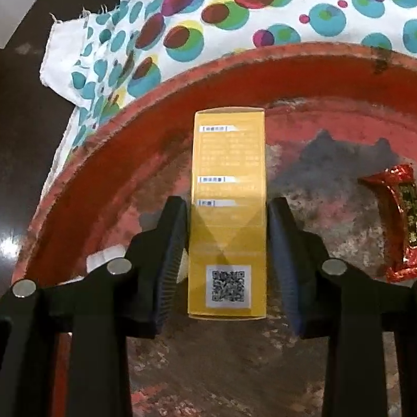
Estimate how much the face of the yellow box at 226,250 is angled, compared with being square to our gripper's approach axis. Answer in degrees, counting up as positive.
37

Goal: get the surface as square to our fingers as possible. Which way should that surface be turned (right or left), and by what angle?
Turn it 7° right

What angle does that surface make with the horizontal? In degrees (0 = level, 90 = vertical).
2°

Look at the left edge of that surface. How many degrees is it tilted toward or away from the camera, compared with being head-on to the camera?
4° away from the camera

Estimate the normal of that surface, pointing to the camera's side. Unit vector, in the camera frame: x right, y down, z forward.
[-0.13, -0.10, -0.99]

